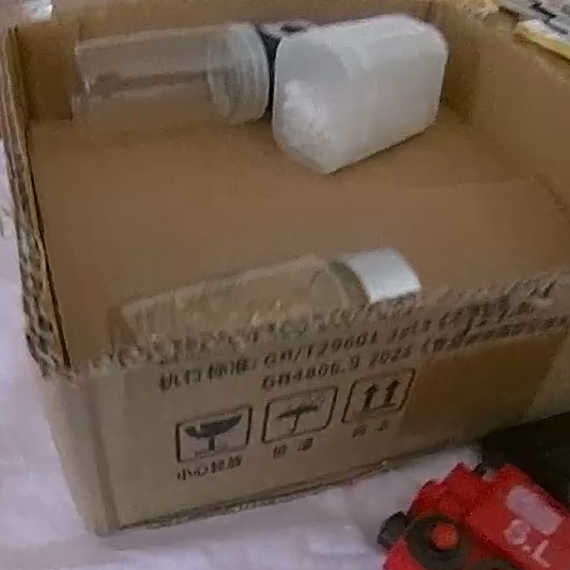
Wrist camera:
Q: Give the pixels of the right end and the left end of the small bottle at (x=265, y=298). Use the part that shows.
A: (x=417, y=270) and (x=113, y=331)
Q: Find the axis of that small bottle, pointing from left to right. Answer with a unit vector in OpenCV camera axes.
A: [0.92, -0.19, 0.35]
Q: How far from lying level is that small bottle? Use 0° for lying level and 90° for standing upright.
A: 1°.
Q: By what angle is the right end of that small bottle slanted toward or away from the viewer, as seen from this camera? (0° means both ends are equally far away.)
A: 20° away.
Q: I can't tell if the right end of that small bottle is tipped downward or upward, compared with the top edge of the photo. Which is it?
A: Up.
